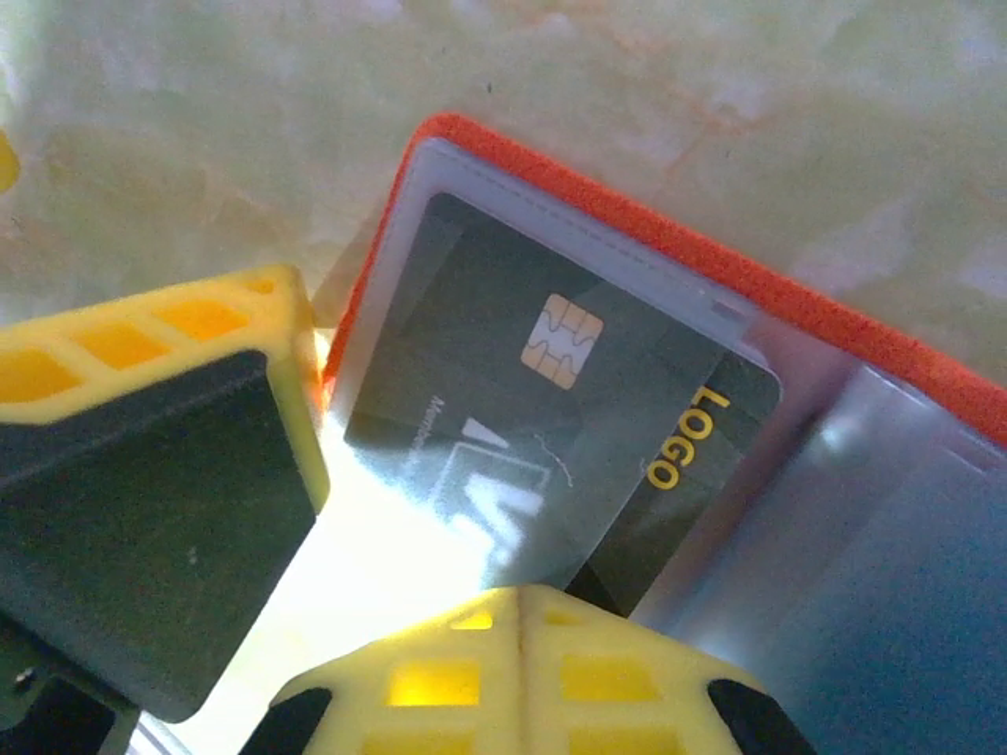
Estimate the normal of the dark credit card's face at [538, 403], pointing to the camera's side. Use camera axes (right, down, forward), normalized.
x=-0.46, y=0.24, z=-0.86
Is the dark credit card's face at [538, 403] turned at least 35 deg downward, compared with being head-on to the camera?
No.
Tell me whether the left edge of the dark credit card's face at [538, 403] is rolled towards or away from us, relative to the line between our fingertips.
Away.
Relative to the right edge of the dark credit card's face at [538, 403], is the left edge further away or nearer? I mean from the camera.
Further away.
